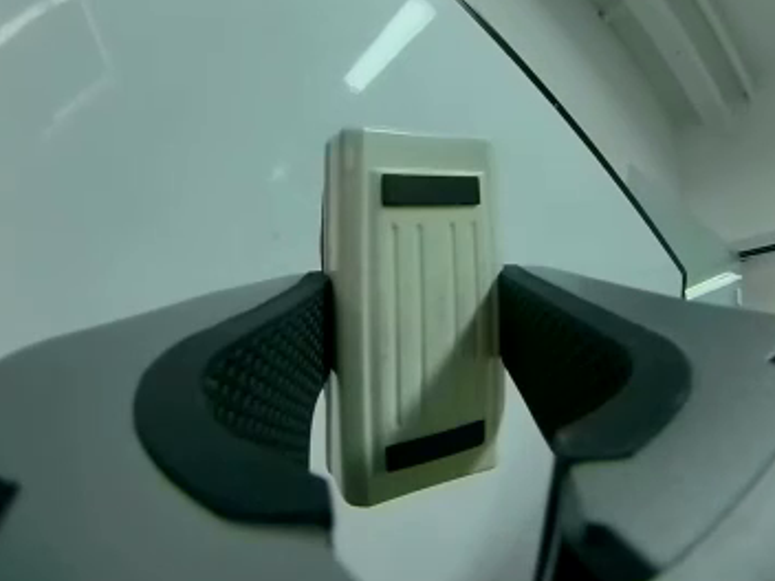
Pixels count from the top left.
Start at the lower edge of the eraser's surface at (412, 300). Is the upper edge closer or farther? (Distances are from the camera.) Closer
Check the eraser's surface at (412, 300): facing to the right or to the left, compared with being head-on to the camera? Right
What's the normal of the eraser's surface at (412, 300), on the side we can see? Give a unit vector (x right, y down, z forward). (0.26, 0.22, -0.94)
